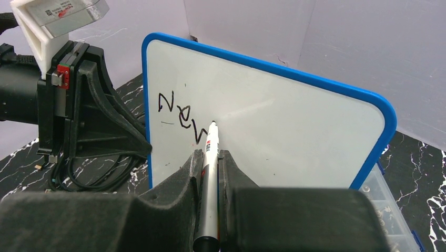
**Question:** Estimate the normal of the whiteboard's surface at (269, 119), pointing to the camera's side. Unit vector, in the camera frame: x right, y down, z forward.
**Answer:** (-0.51, 0.40, -0.76)

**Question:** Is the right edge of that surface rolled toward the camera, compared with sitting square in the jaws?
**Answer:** Yes

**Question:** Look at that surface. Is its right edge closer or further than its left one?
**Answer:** Closer

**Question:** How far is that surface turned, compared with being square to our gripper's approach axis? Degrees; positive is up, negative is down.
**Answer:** 21

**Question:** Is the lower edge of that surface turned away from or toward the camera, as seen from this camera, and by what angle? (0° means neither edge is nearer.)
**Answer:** Away by 24 degrees

